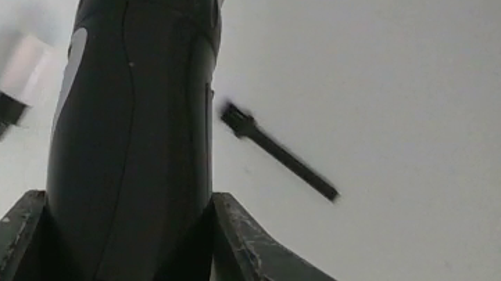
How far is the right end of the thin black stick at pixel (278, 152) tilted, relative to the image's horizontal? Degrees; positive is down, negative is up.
38
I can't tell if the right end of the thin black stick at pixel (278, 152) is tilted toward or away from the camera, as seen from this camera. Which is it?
away from the camera
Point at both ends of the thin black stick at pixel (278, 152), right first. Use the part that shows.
(337, 198) and (222, 107)
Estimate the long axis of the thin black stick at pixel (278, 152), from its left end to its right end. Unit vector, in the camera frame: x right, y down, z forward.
(0.75, 0.60, 0.27)
